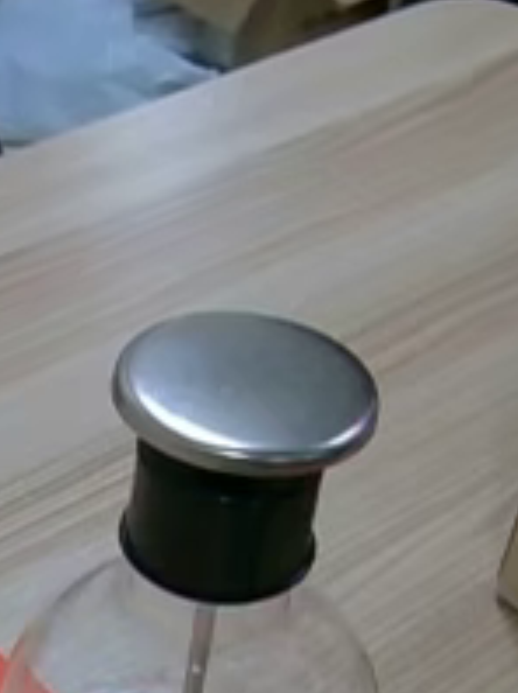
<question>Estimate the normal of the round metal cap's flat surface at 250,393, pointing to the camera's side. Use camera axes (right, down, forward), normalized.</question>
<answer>(0.14, -0.83, -0.54)</answer>
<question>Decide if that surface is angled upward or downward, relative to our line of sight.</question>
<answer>Upward.</answer>
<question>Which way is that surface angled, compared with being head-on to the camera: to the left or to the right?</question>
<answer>To the right.</answer>
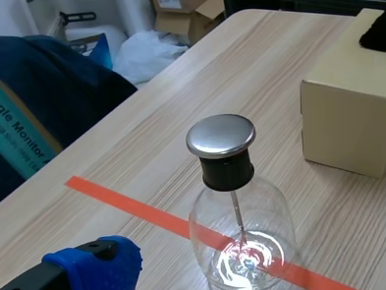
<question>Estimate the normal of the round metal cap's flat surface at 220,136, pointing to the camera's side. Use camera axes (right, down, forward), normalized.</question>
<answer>(-0.21, -0.78, -0.59)</answer>
